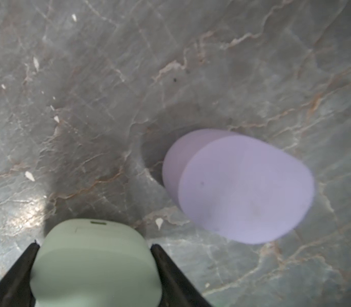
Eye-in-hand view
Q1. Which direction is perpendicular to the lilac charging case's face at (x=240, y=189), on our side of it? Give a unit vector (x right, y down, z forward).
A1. [0.40, 0.27, -0.88]

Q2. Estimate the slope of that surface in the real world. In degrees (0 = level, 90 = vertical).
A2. 1°

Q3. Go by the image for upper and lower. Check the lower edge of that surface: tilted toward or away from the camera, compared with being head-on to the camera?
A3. away from the camera

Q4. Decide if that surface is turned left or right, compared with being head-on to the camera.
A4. right

